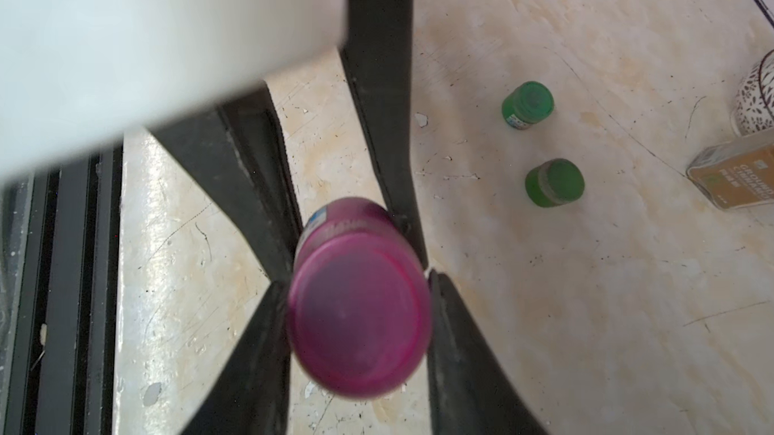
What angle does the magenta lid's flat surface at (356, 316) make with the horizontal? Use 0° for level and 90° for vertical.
19°
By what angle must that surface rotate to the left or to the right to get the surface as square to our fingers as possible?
turn it 1° right
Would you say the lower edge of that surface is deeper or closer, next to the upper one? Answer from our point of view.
deeper
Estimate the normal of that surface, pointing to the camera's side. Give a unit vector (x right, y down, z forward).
[0.06, 0.19, -0.98]
